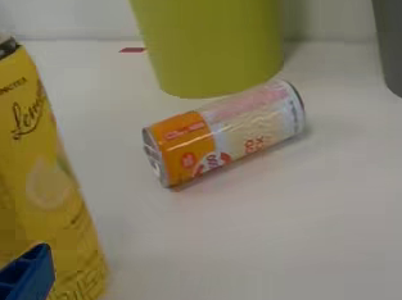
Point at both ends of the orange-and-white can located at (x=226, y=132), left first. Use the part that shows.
(x=149, y=161) and (x=303, y=103)

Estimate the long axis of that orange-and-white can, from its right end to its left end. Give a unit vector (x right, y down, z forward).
[-0.89, 0.34, -0.29]

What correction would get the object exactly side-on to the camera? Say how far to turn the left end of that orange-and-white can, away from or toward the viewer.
turn it away from the viewer by 21°

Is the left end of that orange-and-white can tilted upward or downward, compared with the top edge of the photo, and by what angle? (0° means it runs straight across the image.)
down by 20°

